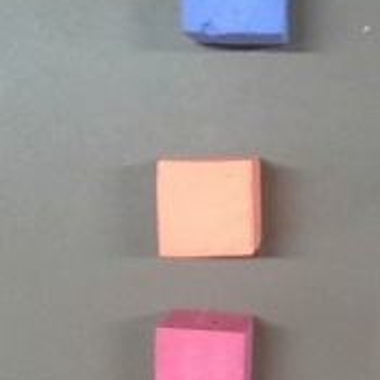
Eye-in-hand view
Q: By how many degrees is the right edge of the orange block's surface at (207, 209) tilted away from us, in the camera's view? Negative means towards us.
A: -7
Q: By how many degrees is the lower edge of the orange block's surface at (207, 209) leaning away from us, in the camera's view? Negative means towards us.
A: 6
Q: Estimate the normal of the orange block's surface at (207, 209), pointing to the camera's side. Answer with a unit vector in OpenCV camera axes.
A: (-0.14, 0.08, -0.99)
